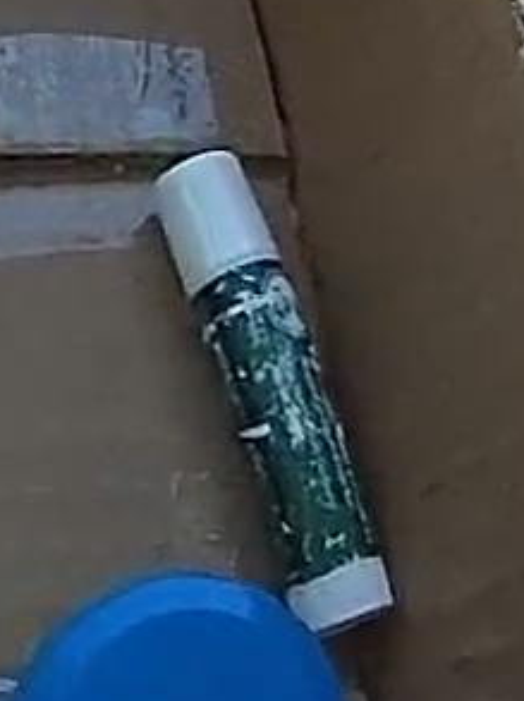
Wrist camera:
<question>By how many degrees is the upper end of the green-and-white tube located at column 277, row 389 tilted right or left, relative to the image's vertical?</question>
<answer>20 degrees left</answer>
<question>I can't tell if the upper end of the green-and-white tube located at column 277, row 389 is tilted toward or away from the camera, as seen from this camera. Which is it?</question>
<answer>away from the camera</answer>
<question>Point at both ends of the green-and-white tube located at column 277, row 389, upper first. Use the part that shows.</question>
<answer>column 186, row 158 and column 351, row 625</answer>
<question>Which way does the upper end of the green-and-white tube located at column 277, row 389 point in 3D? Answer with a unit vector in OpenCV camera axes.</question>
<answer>[-0.37, -0.89, 0.26]</answer>
